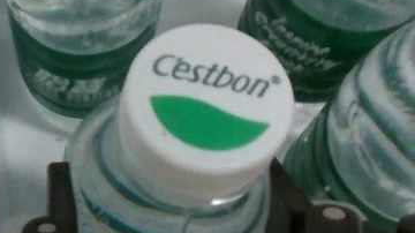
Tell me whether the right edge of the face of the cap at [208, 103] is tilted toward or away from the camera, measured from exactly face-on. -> Away
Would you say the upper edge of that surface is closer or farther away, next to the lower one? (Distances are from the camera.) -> Farther away
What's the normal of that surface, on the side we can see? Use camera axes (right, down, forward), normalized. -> (0.18, -0.50, -0.84)
